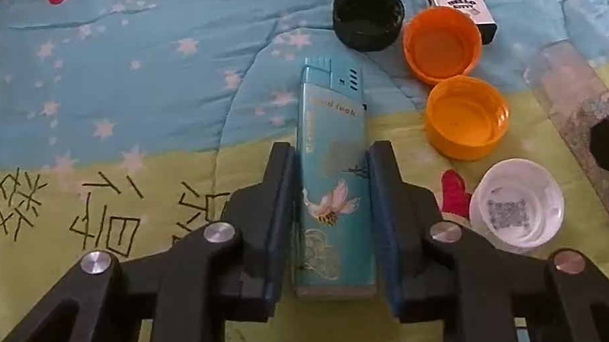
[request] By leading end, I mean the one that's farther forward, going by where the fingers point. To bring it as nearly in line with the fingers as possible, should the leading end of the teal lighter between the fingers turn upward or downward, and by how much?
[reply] Turn it downward by 36 degrees
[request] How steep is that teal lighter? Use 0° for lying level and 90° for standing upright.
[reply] 5 degrees
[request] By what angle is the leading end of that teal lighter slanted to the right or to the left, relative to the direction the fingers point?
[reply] To the left by 3 degrees
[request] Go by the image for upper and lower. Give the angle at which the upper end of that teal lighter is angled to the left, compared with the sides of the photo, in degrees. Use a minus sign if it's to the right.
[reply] 2
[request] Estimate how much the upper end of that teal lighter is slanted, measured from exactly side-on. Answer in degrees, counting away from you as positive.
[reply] 22
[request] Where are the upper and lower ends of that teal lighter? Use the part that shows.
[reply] column 327, row 57 and column 338, row 298
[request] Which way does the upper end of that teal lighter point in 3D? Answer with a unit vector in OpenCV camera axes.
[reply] x=-0.01, y=-0.93, z=0.37
